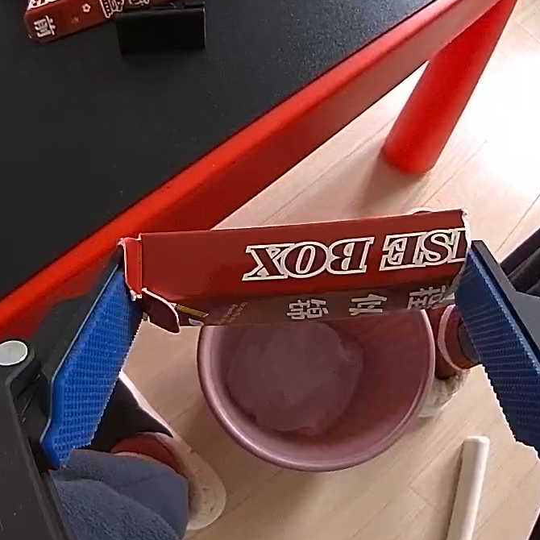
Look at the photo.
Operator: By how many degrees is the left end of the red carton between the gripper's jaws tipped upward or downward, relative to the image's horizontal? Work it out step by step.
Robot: Ends: left x=122, y=283; right x=469, y=253
Result: downward by 5°
